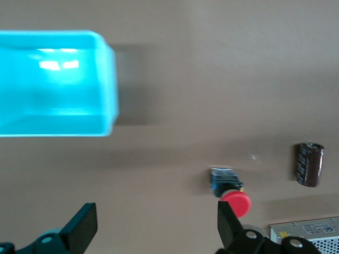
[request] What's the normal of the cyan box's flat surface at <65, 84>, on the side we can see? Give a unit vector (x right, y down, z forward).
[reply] (0.02, 0.27, -0.96)
